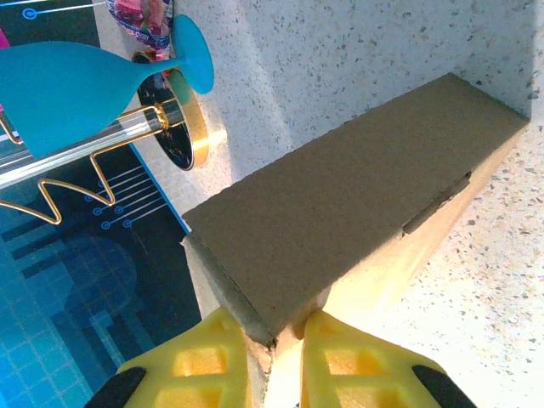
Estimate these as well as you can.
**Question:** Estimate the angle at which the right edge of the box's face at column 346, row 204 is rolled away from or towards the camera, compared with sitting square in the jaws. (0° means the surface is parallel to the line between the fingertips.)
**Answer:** away by 7°

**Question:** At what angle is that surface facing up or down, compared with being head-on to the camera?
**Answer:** up by 39°

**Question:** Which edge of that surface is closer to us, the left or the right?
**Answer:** left

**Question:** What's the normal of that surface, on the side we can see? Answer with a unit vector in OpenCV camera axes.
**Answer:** [0.11, -0.61, -0.79]

